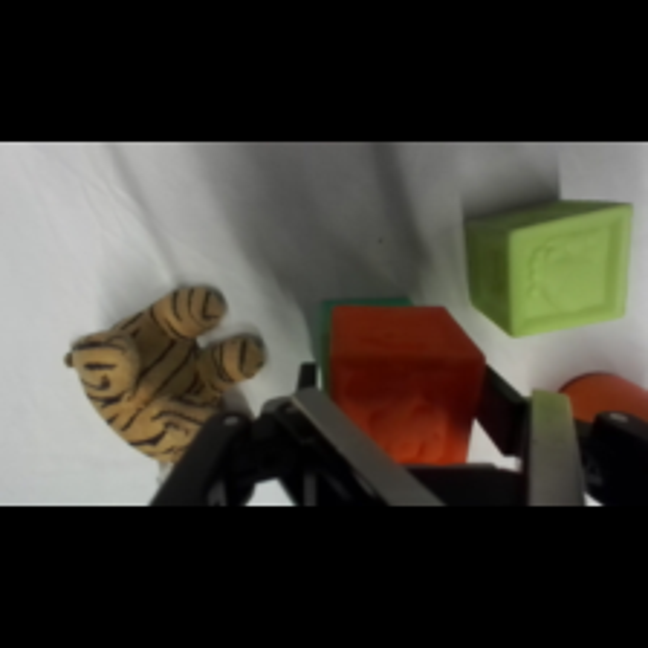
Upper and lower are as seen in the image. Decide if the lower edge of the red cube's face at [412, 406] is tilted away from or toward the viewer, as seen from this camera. away
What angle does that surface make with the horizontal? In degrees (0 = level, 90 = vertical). 6°
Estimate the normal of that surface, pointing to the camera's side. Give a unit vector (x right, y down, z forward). [0.02, 0.22, -0.97]
